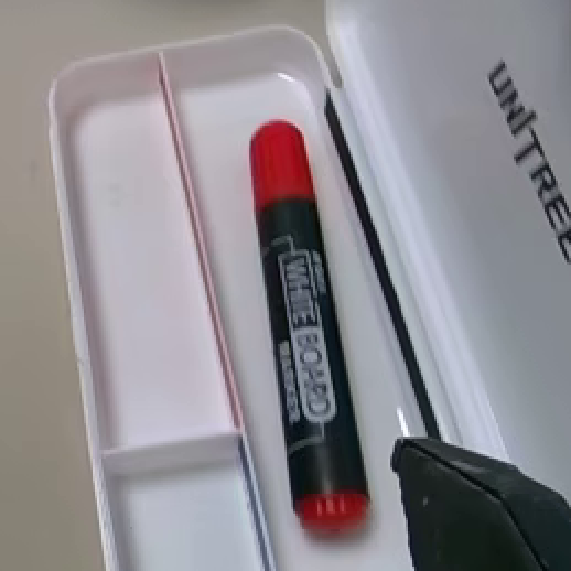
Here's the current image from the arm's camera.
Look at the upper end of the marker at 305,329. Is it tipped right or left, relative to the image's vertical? Left.
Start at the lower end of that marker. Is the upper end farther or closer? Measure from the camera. Farther.
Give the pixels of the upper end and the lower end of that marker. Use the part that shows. 272,122 and 336,532
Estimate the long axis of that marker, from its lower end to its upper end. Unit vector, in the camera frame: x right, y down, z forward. x=-0.13, y=-0.82, z=0.55
